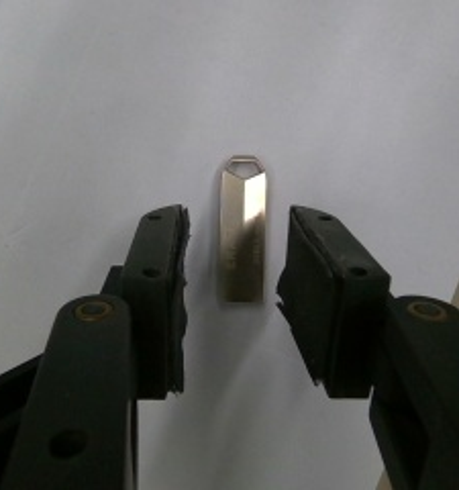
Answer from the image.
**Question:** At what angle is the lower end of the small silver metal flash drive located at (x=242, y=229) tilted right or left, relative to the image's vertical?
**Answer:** 1° left

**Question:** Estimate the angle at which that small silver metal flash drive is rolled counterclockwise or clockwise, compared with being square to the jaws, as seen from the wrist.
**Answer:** 2° clockwise

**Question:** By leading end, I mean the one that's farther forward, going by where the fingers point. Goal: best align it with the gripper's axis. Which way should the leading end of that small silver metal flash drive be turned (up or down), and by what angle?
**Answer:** Turn it 72° down

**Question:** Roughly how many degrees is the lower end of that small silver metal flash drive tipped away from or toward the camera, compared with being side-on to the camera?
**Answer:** 3° toward the camera

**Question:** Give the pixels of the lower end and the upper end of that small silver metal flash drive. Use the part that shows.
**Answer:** (x=240, y=301) and (x=244, y=156)

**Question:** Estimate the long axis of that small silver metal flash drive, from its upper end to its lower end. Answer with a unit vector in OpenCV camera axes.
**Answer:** x=-0.03, y=1.00, z=-0.01

